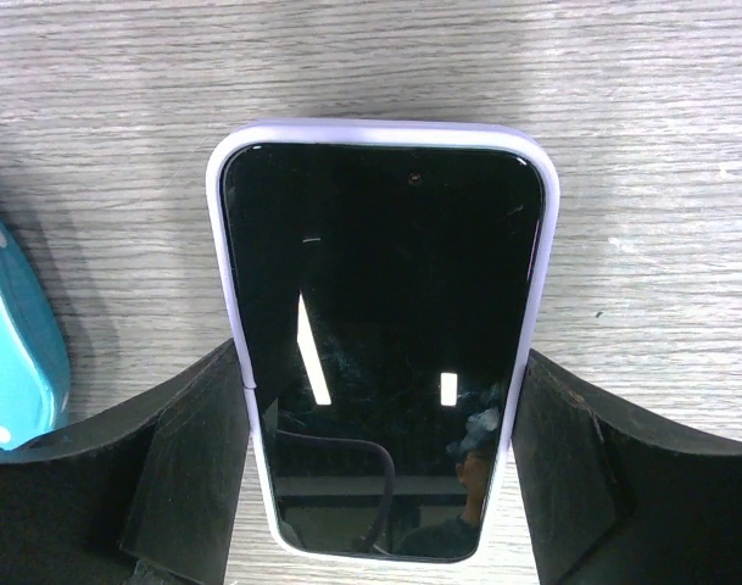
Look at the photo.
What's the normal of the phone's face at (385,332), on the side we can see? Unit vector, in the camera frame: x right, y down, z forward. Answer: (-0.09, 0.44, -0.89)
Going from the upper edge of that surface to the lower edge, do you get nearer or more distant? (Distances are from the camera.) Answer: More distant.
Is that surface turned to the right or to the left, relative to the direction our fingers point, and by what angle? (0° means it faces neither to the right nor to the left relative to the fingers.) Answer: 4° left.
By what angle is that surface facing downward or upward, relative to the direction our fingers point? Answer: 24° up.
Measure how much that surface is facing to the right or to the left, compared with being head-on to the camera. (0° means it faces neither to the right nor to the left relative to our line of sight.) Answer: 4° left.
